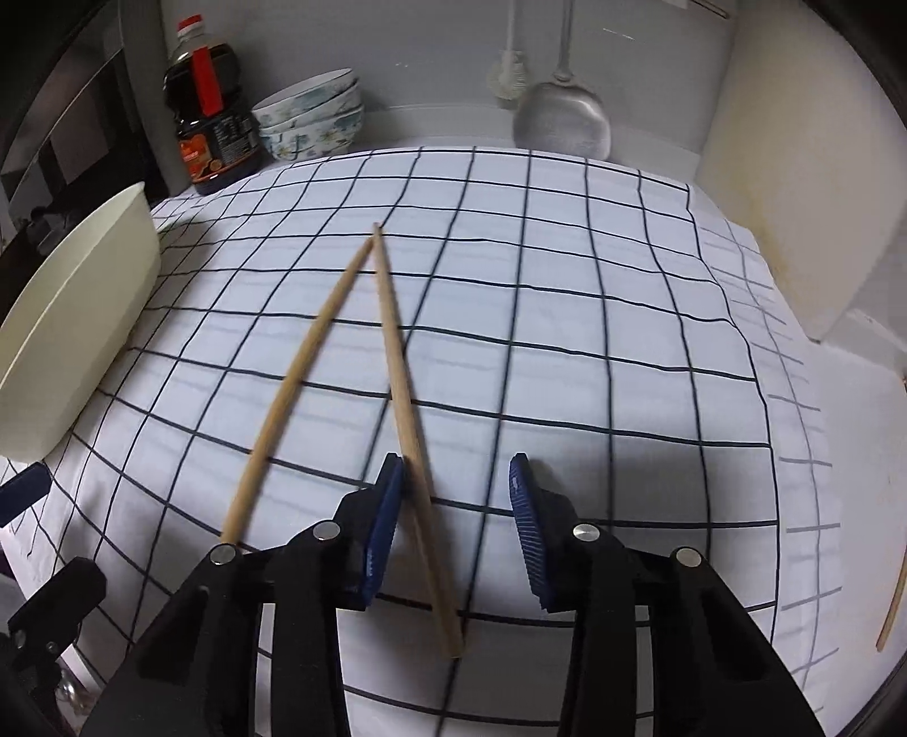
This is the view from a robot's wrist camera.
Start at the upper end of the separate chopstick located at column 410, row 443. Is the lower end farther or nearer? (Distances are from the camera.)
nearer
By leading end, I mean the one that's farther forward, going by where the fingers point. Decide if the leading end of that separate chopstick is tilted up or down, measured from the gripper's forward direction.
up
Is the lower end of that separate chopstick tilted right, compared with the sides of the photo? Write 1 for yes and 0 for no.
1
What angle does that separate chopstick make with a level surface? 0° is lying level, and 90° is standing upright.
0 degrees
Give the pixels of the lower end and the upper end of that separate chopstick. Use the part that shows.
column 457, row 657 and column 378, row 223
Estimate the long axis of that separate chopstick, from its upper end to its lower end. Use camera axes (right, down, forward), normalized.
(0.22, 0.80, -0.56)
